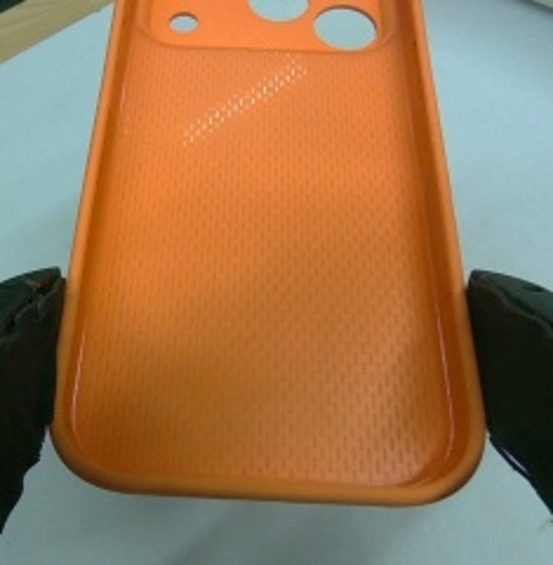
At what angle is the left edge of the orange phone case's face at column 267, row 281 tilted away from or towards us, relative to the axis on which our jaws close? 1° away
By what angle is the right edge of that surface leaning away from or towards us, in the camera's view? 5° away
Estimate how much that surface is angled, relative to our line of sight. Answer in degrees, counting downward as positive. -23
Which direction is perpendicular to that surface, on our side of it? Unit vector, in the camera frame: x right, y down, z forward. (0.09, -0.39, -0.92)
